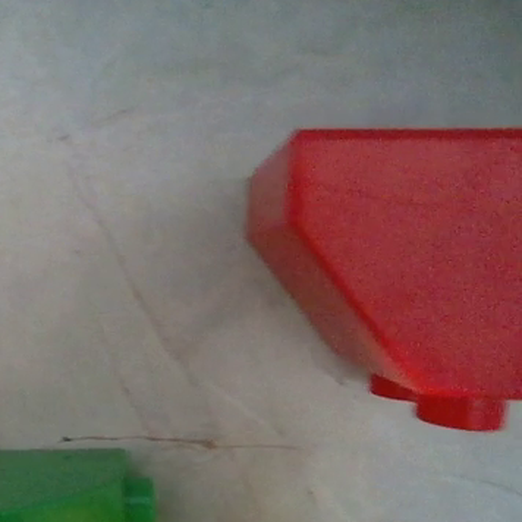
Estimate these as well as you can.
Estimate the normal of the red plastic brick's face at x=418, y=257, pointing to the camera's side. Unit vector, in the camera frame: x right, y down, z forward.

(0.15, 0.00, -0.99)

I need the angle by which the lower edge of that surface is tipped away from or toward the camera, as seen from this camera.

0°

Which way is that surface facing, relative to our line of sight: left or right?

right

